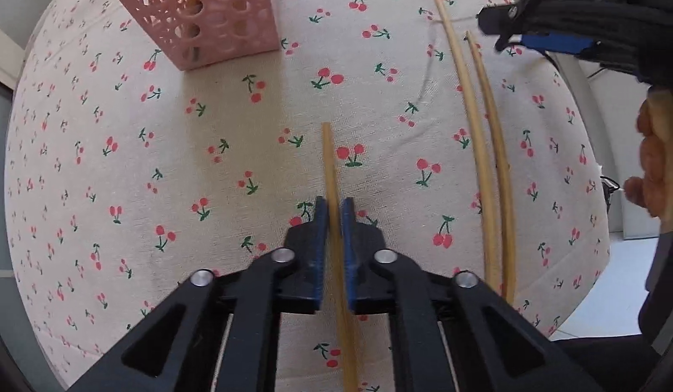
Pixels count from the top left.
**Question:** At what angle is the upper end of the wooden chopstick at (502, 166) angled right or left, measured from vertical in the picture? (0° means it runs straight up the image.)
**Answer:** 8 degrees left

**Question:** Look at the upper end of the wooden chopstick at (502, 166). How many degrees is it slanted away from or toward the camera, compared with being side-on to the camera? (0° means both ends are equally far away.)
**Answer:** 6 degrees away

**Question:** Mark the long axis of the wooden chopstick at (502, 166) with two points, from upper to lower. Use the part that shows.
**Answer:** (467, 31) and (506, 304)

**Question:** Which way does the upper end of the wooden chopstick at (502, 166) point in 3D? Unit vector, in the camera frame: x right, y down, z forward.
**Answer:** (-0.06, -1.00, 0.04)

